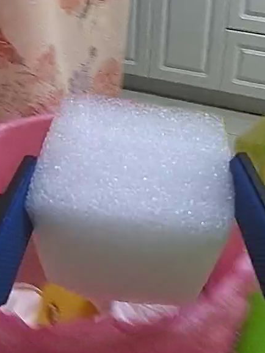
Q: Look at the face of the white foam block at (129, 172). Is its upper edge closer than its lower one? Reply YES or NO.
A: NO
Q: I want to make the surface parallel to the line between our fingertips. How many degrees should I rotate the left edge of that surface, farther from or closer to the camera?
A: turn it 3° farther from the camera
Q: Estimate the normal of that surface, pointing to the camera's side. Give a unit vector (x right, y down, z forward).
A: (0.06, -0.60, -0.80)
